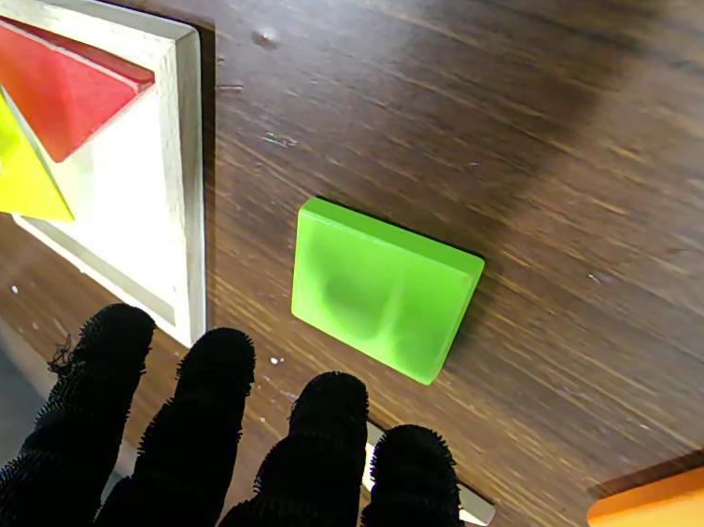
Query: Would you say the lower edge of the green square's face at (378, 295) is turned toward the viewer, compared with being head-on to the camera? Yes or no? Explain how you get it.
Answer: Normal (right, down, forward): x=-0.48, y=0.57, z=-0.67
Result: no
